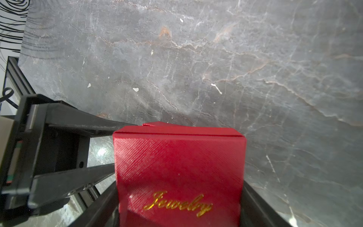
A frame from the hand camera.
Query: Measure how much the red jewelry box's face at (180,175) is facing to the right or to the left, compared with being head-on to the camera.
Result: 0 degrees
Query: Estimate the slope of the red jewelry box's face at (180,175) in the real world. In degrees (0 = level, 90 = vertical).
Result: 25 degrees
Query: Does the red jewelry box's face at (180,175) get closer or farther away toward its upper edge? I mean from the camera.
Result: Closer
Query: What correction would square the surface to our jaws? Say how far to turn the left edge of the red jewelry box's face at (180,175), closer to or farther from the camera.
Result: Turn it 1 degree closer to the camera
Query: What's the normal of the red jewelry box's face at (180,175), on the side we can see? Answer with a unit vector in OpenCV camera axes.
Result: [0.01, 0.07, -1.00]
